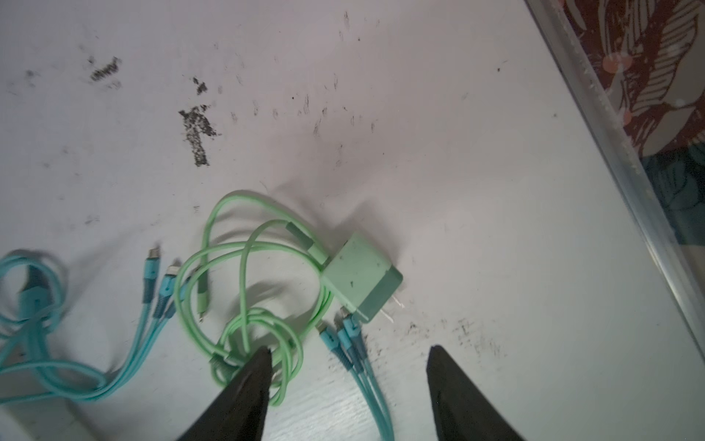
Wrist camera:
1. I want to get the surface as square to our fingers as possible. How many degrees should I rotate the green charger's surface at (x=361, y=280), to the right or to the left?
Turn it 2 degrees left
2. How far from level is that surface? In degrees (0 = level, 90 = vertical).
3 degrees
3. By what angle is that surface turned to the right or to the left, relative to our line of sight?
4 degrees right
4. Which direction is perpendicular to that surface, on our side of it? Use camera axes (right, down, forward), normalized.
(0.04, -0.05, -1.00)
